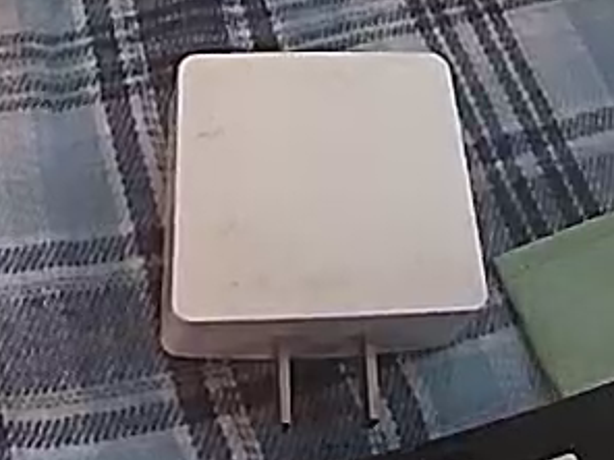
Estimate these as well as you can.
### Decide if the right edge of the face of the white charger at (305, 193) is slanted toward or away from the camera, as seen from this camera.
Away from the camera

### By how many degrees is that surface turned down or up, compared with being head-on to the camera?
25° up

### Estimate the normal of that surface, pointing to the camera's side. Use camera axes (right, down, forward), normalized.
[0.17, -0.39, -0.91]

